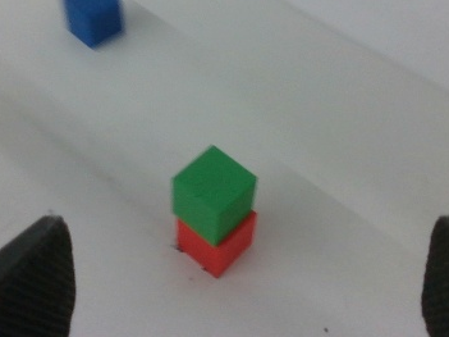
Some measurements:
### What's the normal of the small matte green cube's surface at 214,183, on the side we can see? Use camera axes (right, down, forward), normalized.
x=0.06, y=-0.55, z=-0.83

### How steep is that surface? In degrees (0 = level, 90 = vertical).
1°.

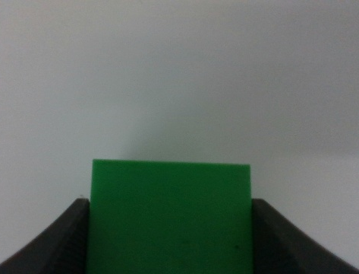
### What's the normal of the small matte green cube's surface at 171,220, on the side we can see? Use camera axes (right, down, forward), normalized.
x=0.09, y=-0.25, z=-0.96

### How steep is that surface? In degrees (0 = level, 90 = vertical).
8°.

